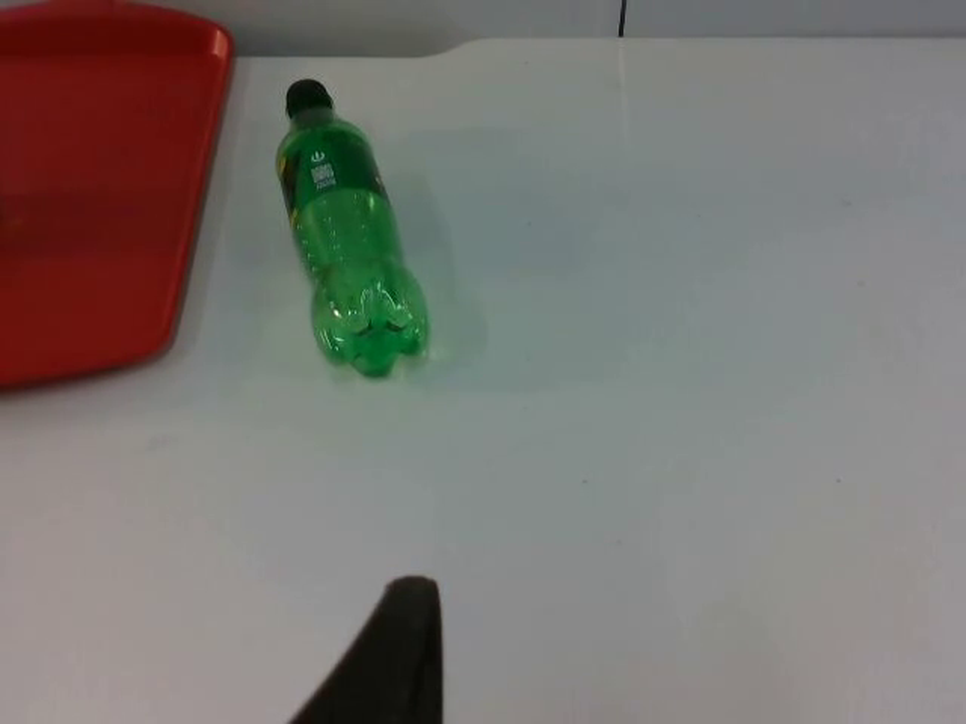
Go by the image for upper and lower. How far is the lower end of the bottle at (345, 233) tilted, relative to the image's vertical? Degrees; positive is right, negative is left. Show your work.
Ends: lower (388, 373); upper (297, 81)
Result: 17
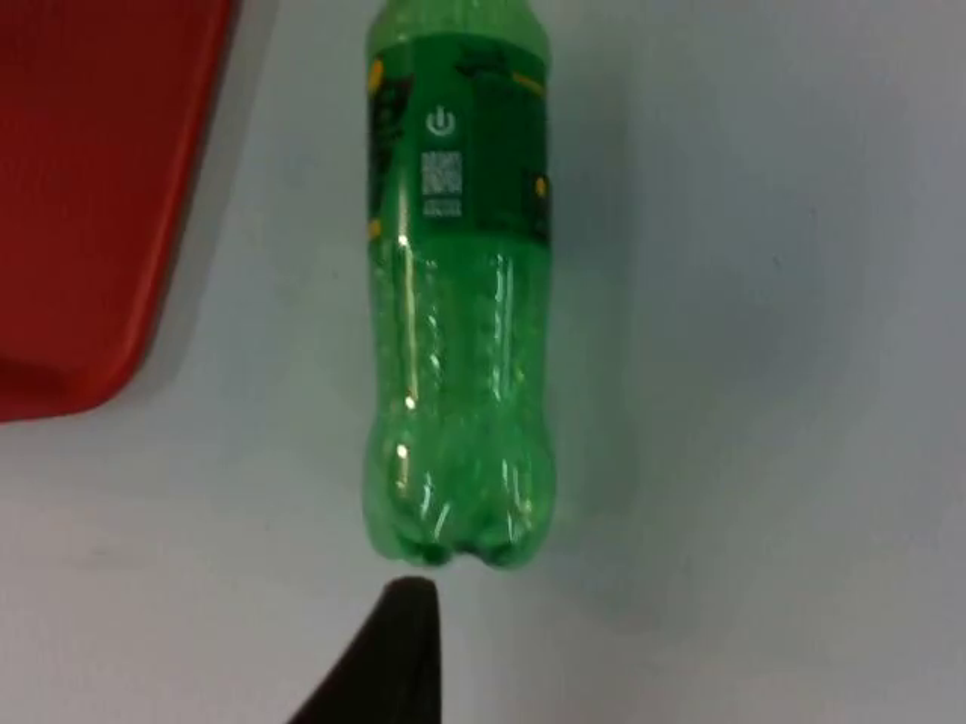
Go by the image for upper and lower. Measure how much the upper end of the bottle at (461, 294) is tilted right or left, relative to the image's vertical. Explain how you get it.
Ends: upper (466, 0); lower (457, 568)
Result: 1 deg right
